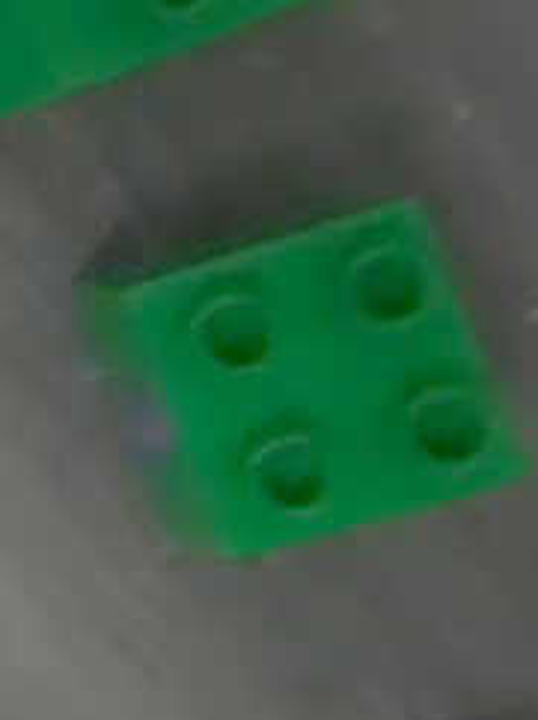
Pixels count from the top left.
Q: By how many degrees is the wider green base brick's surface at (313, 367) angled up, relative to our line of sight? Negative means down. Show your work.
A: Normal (right, down, forward): (0.32, 0.04, -0.95)
Result: -2
